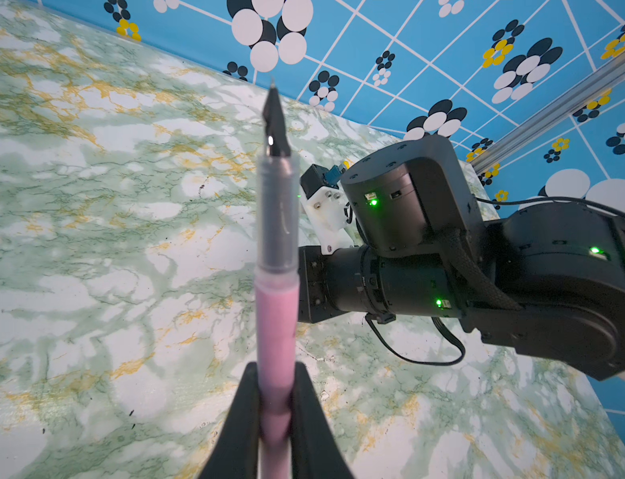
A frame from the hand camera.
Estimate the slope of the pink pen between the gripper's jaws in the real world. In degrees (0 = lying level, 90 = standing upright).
42°
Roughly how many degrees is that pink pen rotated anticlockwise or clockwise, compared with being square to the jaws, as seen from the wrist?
0°
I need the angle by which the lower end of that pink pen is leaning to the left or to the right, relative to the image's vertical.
0°
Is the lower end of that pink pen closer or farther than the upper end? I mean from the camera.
Farther
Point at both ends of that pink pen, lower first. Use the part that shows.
<276, 478> and <276, 85>
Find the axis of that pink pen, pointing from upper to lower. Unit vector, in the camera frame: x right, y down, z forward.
[-0.04, 0.95, 0.32]
